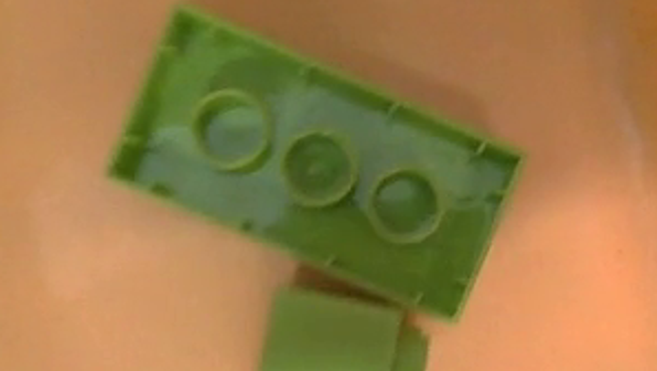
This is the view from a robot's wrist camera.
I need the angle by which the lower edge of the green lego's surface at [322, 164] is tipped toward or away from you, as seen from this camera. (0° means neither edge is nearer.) toward by 7°
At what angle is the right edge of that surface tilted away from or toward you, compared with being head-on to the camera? toward by 3°
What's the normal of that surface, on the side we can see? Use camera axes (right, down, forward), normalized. [-0.04, -0.11, -0.99]
